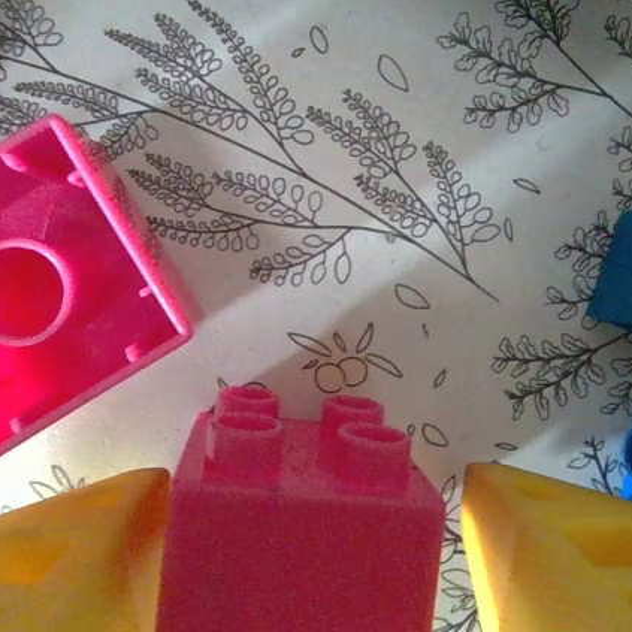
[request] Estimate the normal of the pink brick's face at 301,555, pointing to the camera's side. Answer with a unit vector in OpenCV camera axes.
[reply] (0.06, 0.10, -0.99)
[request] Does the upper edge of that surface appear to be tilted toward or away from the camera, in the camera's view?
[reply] toward the camera
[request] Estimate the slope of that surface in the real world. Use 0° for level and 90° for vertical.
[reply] 2°
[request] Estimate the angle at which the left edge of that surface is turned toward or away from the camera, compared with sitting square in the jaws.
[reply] toward the camera by 3°
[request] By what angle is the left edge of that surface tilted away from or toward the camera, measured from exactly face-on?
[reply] toward the camera by 2°
